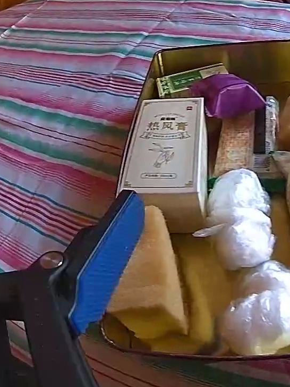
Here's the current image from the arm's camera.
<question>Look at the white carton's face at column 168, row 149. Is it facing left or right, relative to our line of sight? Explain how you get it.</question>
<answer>Normal (right, down, forward): (-0.21, -0.60, -0.77)
Result: left</answer>
